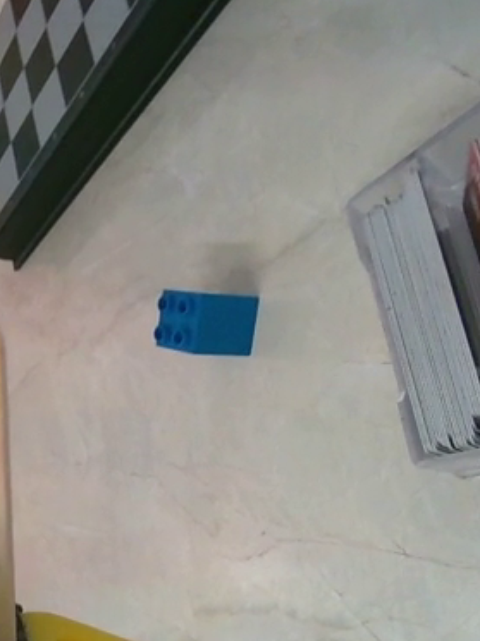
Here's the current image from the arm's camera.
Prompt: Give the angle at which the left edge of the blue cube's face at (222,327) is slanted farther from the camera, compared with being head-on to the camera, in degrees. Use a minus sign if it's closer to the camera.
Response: -43

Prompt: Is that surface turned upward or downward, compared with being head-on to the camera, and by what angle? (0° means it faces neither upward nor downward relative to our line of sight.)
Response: 7 deg down

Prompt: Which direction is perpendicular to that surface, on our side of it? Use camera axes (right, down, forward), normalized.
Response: [0.69, 0.09, -0.72]

